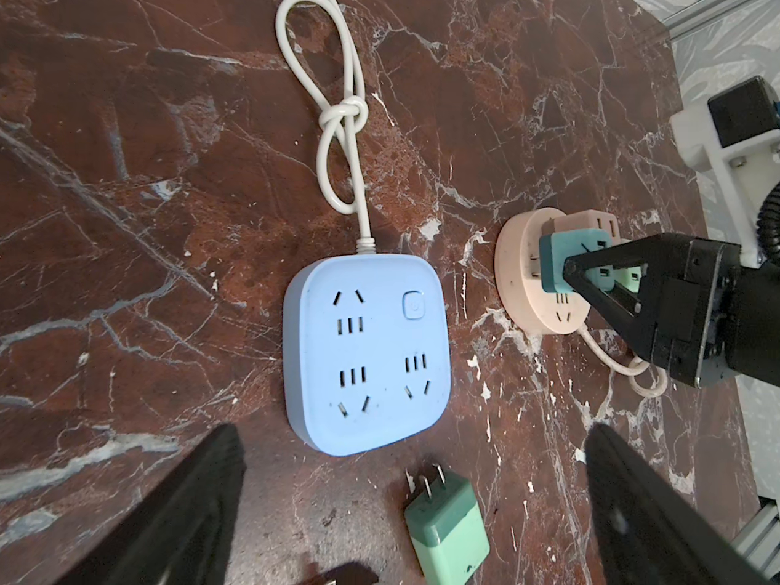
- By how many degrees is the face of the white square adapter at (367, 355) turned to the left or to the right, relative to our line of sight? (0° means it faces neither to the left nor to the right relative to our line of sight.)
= Right by 29°
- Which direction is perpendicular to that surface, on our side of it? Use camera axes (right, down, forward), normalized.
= [0.53, -0.07, -0.84]
